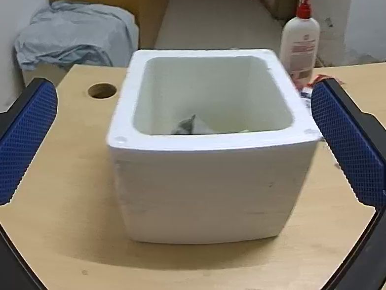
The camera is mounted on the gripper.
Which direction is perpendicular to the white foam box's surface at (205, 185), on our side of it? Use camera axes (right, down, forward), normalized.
x=0.03, y=0.69, z=-0.73
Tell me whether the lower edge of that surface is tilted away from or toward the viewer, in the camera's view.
Away from the viewer.
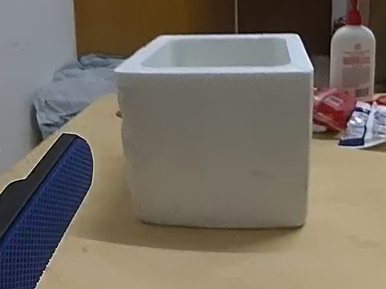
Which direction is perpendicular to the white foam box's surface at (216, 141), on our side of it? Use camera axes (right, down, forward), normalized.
x=-0.15, y=0.43, z=-0.89
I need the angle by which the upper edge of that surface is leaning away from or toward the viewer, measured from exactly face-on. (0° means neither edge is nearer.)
25° toward the viewer.
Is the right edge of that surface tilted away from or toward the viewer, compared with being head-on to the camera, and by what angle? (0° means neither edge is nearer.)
6° toward the viewer.
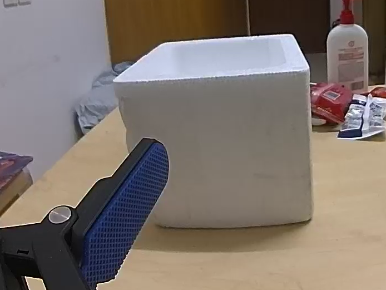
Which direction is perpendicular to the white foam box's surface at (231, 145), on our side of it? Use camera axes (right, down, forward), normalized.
x=-0.18, y=0.47, z=-0.87
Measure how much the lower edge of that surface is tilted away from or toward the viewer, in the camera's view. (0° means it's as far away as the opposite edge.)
28° away from the viewer.
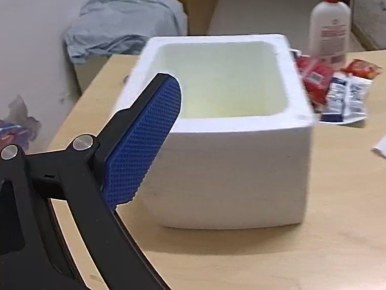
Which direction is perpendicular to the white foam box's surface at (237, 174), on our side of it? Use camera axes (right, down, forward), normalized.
x=-0.10, y=0.71, z=-0.70
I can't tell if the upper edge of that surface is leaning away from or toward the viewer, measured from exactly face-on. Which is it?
Toward the viewer.
